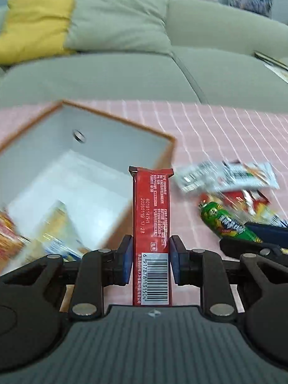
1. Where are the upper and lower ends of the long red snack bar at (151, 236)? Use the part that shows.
(151, 166) and (151, 305)
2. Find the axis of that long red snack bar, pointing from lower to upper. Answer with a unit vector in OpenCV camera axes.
[0.01, -0.91, 0.41]
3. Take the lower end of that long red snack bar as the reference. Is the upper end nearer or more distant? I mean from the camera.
More distant
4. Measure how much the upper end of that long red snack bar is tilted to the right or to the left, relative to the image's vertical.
0 degrees
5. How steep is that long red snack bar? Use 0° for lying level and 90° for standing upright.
14 degrees
